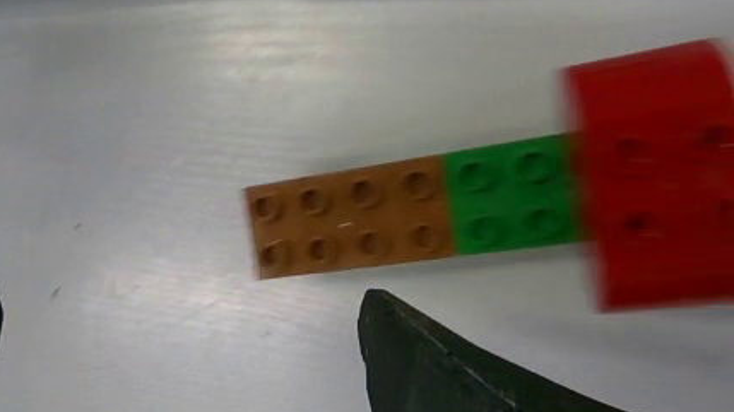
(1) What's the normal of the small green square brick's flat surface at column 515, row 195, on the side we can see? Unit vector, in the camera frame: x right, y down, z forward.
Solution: [-0.13, 0.17, -0.98]
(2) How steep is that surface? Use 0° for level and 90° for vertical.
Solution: 5 degrees
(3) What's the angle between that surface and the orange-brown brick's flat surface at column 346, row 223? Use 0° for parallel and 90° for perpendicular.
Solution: 5 degrees
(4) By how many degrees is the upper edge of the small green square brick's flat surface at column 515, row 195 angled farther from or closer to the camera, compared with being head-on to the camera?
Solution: Closer by 9 degrees
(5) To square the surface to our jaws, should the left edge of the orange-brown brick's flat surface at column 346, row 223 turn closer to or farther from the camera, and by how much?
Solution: Turn it closer to the camera by 25 degrees
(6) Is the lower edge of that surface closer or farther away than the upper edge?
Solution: Farther away
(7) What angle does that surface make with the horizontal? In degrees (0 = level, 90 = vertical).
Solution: 5 degrees
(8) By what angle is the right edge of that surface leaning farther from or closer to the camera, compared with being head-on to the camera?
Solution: Closer by 14 degrees
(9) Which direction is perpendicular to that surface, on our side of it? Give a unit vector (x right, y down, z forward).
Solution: [-0.21, 0.12, -0.97]
